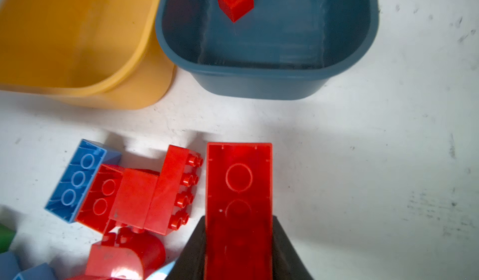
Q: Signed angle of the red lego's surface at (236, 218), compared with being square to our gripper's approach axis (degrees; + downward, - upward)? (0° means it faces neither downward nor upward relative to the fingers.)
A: -34
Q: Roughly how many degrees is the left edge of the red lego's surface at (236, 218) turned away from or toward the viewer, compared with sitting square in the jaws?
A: 3° away from the viewer.
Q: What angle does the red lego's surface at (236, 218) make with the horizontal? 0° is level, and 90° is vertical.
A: 8°.
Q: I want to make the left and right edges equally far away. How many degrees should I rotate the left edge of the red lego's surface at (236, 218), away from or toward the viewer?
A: Turn it 3° toward the viewer.
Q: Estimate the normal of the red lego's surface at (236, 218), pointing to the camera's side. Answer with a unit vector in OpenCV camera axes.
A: [-0.03, -0.06, -1.00]
